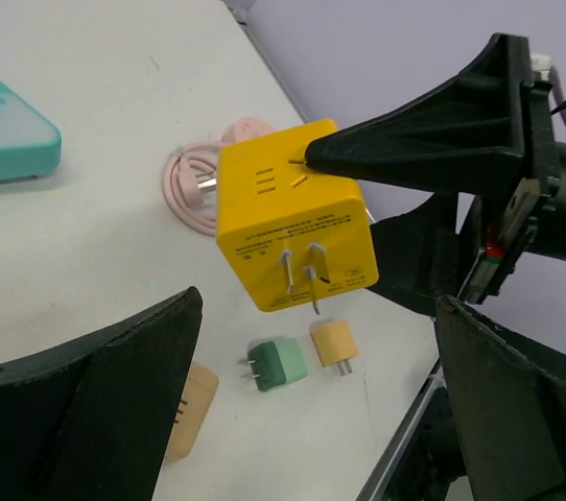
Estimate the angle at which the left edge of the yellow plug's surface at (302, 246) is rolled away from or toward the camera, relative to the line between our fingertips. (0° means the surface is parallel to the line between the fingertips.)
9 degrees toward
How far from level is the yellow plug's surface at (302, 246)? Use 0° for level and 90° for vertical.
82 degrees
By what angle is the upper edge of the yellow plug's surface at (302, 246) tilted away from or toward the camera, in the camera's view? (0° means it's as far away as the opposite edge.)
45 degrees toward
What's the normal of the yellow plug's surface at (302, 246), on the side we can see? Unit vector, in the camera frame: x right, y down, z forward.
[0.06, 0.71, -0.71]
